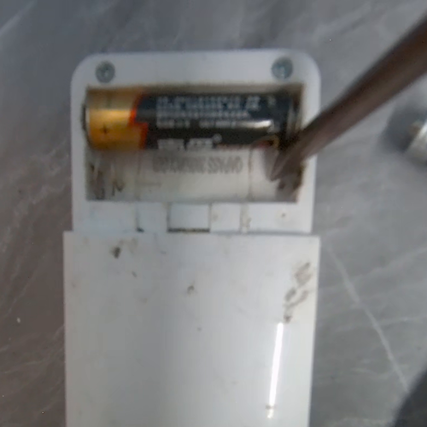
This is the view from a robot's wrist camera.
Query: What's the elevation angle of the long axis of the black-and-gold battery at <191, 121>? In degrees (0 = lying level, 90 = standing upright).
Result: 17°.
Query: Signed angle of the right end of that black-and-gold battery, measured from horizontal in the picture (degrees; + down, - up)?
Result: -1
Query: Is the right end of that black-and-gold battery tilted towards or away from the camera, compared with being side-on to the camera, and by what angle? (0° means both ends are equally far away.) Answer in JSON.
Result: {"direction": "towards", "degrees": 4}
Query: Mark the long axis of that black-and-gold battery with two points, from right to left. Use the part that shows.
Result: <298, 119> and <84, 122>
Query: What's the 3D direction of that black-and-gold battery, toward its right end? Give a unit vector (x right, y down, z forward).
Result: x=1.00, y=0.01, z=0.00
